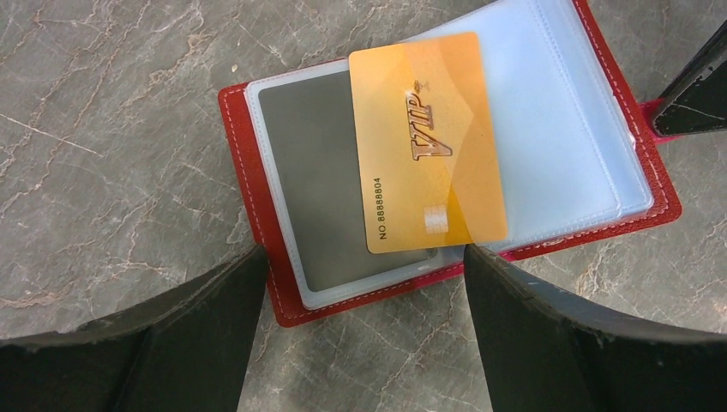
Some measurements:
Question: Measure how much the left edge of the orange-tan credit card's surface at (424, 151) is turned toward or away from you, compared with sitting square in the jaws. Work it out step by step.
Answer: Normal (right, down, forward): [-0.05, -0.03, -1.00]
Line between the fingertips: [1.00, -0.01, -0.01]
Result: away from me by 2 degrees

